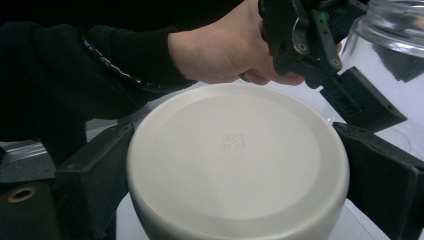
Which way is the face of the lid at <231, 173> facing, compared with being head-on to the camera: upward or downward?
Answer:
Upward.
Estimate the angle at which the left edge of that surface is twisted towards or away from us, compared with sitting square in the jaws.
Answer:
Away from us by 2°.
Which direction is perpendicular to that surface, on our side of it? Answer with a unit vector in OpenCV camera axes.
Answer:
[-0.02, -0.70, -0.71]
